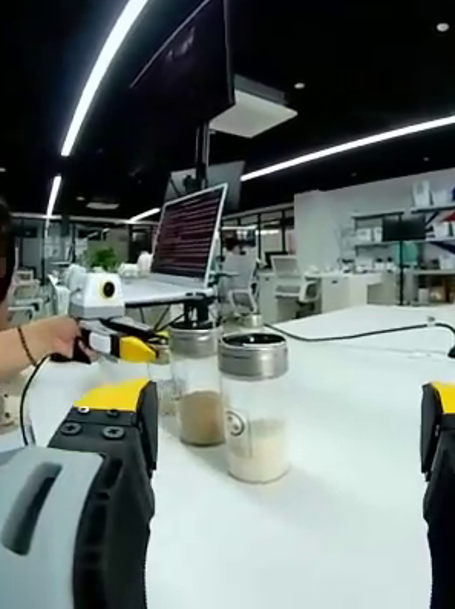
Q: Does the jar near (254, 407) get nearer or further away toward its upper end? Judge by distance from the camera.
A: Nearer.
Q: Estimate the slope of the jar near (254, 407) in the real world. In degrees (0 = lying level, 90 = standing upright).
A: 89 deg.
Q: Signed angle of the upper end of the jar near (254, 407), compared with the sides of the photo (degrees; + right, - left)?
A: -4
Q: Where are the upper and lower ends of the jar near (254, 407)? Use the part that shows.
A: (249, 332) and (260, 482)
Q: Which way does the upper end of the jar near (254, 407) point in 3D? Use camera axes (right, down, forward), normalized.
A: x=-0.04, y=-0.99, z=-0.13
